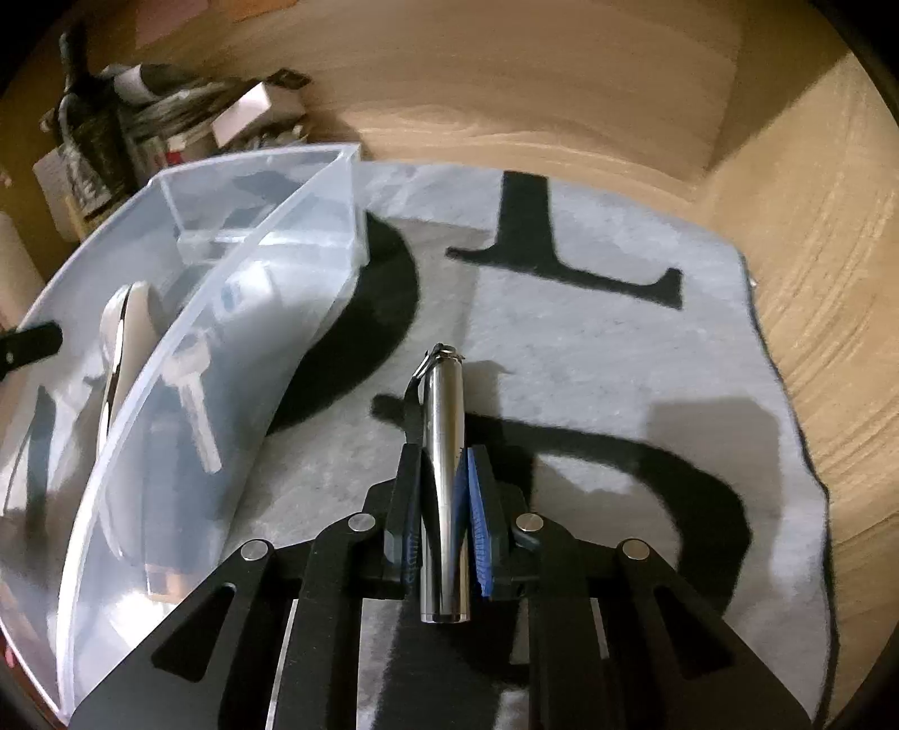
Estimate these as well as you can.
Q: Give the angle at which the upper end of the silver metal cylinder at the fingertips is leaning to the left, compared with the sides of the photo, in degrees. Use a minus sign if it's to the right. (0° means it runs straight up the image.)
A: 1
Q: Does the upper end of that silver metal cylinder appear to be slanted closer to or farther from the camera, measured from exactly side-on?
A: Farther from the camera.
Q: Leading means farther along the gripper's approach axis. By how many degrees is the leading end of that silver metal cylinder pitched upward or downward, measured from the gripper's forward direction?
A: Upward by 44 deg.
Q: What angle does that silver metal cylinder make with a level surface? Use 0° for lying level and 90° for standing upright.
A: 4 deg.
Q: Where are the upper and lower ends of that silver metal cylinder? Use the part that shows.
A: 443,345 and 445,623
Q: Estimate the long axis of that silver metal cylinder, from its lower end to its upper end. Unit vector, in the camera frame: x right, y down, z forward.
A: (-0.02, -0.84, 0.54)
